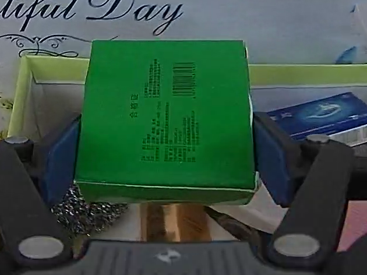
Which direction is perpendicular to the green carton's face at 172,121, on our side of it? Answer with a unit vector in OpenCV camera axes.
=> [0.03, -0.40, -0.92]
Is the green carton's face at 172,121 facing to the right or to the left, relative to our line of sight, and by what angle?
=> 0 degrees
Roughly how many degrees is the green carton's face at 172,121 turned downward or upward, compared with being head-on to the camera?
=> 26 degrees upward
